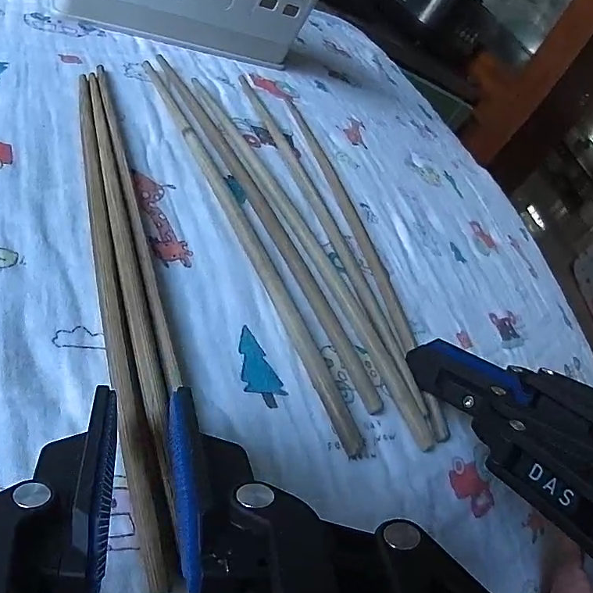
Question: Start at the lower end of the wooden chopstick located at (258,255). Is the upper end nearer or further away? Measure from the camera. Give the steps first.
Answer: Ends: upper (144,63); lower (356,455)
Axis, lower to upper (right, down, forward): [-0.46, -0.83, 0.31]
Result: Further away.

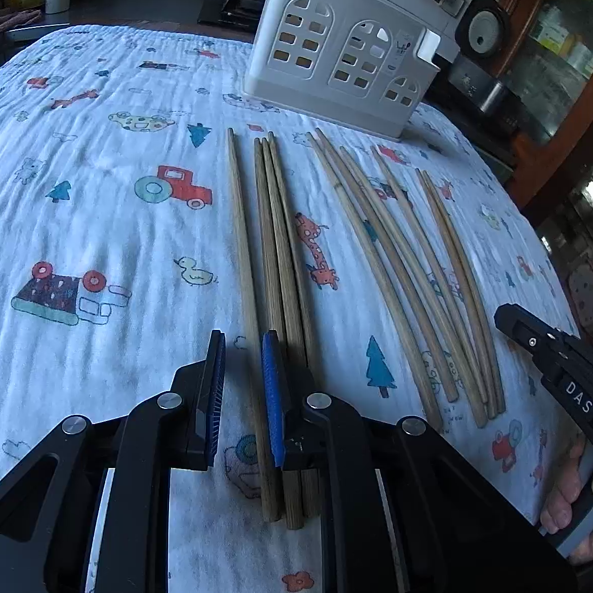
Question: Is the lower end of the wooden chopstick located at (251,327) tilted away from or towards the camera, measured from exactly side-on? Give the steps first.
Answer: Ends: lower (271,521); upper (230,128)
Axis, upper to lower (right, down, forward): [0.17, 0.89, -0.43]
Result: Towards.

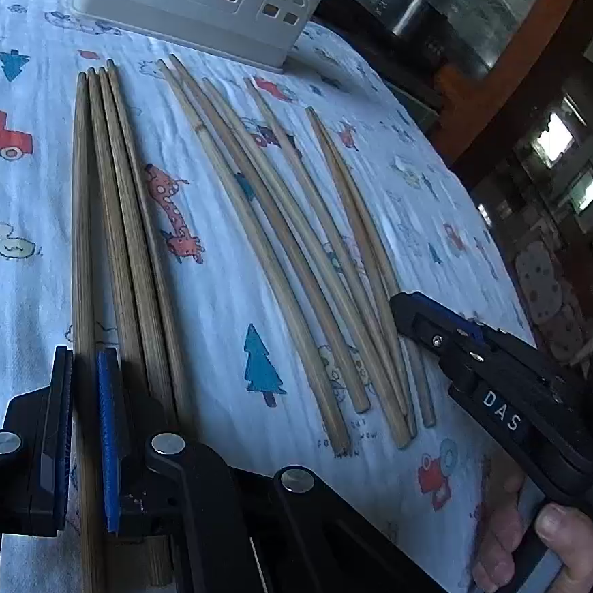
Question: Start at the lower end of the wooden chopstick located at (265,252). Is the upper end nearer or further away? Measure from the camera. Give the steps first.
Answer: Ends: upper (158,62); lower (343,455)
Axis, lower to upper (right, down, forward): [-0.42, -0.88, 0.24]
Result: Further away.

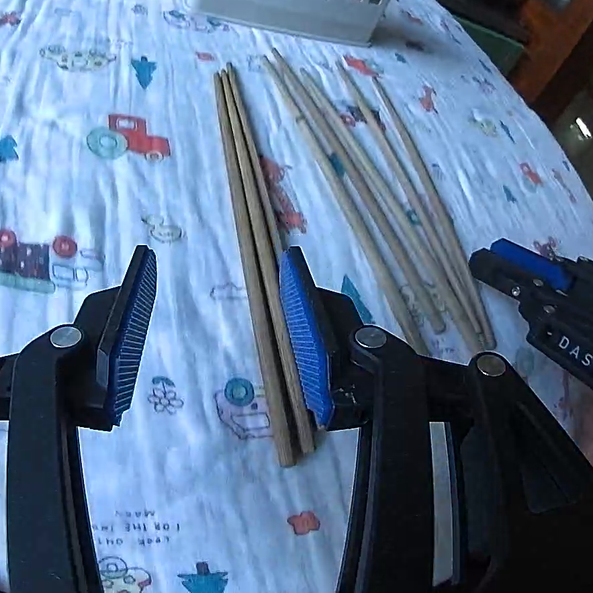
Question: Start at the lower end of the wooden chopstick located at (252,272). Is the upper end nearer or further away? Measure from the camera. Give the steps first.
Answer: Ends: upper (215,74); lower (286,467)
Axis, lower to upper (right, down, forward): [-0.22, -0.93, 0.31]
Result: Further away.

